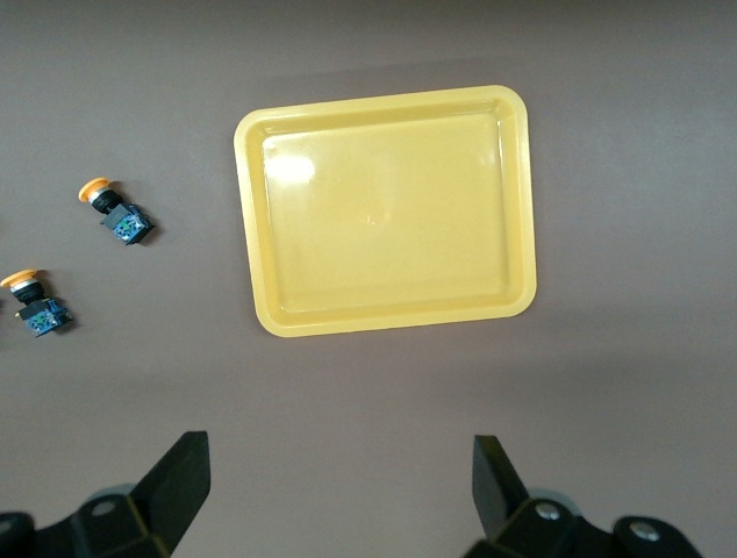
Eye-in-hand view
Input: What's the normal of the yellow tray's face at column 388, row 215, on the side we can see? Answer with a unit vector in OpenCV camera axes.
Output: (-0.02, 0.13, -0.99)
